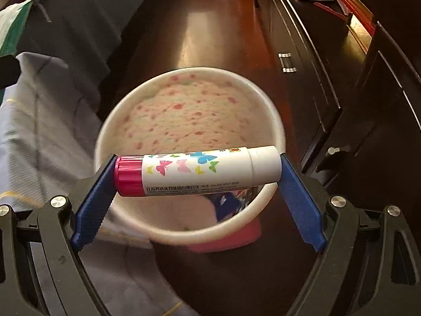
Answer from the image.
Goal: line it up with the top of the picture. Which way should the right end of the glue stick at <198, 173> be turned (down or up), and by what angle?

Turn it down by 5°

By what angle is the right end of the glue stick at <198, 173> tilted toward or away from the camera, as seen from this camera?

Away by 2°

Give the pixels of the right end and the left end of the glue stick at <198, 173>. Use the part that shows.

<283, 162> and <113, 177>

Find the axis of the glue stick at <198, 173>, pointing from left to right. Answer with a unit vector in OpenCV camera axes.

[0.99, -0.09, 0.08]

